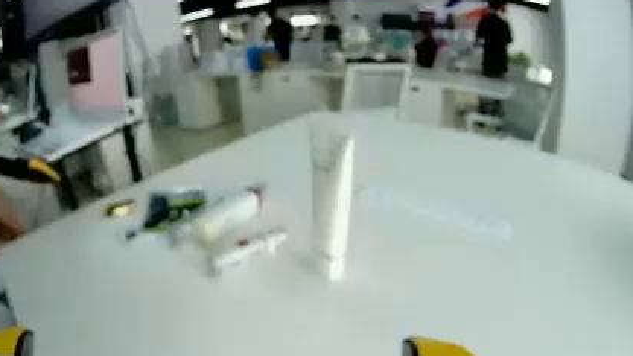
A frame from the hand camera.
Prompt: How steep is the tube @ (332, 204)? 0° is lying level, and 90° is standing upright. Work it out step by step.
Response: Ends: upper (331, 128); lower (328, 280)
Axis, lower to upper (right, down, forward): [-0.02, -0.93, -0.36]
Up: [0.00, -0.91, -0.40]
Result: 87 deg

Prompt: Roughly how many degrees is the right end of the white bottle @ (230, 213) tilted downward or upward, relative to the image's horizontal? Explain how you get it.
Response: Ends: right (267, 192); left (193, 234)
Result: Up by 30 deg

